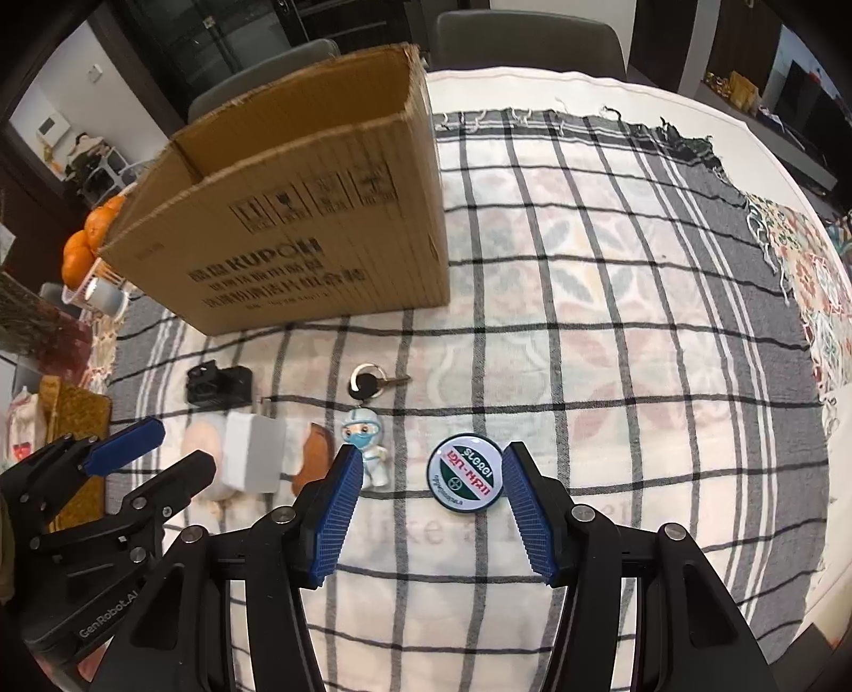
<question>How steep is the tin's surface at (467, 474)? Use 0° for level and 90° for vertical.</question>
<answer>0 degrees</answer>
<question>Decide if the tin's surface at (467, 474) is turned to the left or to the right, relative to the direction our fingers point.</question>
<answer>to the left</answer>
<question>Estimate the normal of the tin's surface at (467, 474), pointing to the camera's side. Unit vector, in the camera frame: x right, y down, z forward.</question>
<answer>[-0.15, -0.36, -0.92]</answer>
